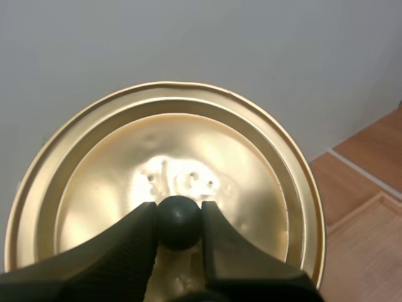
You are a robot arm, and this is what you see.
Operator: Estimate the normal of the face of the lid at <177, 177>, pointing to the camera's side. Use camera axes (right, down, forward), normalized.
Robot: [0.08, -0.22, -0.97]
